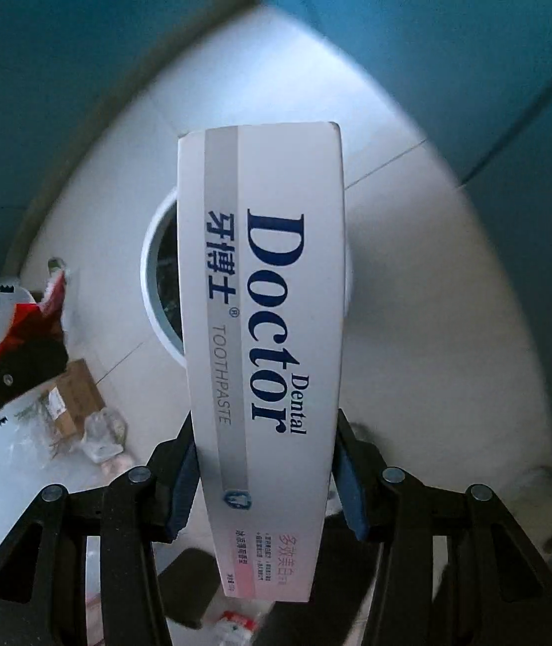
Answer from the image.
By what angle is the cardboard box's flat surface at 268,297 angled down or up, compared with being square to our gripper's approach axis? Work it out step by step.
Normal (right, down, forward): [-0.10, 0.15, -0.98]
Fingers: [-0.03, -0.22, 0.98]
Result: 4 degrees up
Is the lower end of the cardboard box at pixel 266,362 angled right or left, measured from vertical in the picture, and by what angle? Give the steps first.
Ends: lower 273,602; upper 261,120
Result: 1 degree right
